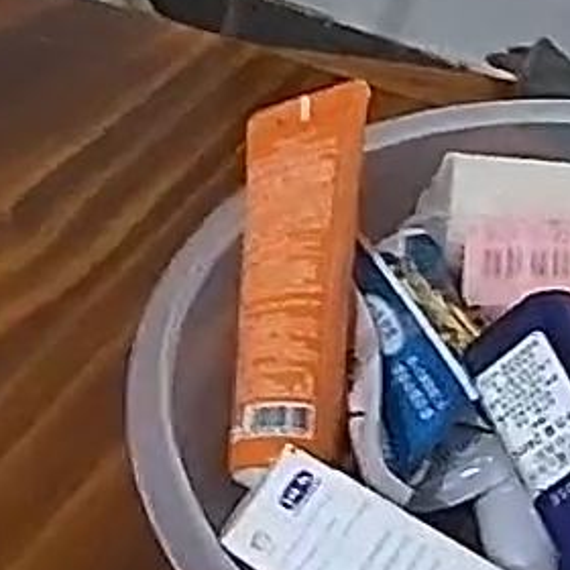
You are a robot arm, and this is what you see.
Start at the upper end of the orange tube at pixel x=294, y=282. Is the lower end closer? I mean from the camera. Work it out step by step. Ends: lower x=281, y=488; upper x=307, y=75
Axis, upper to lower (right, down, forward): x=-0.06, y=0.88, z=-0.47
Result: Yep.
